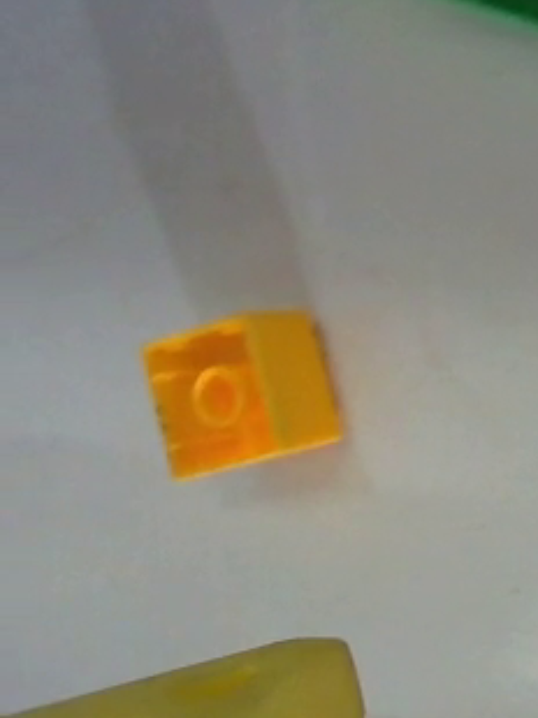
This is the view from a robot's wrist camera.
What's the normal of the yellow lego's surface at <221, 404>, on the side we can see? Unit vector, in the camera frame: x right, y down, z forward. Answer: [-0.66, -0.01, -0.75]
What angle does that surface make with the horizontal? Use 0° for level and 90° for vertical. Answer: 5 degrees
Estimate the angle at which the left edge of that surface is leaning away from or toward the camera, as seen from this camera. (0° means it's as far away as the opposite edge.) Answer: 44 degrees away from the camera
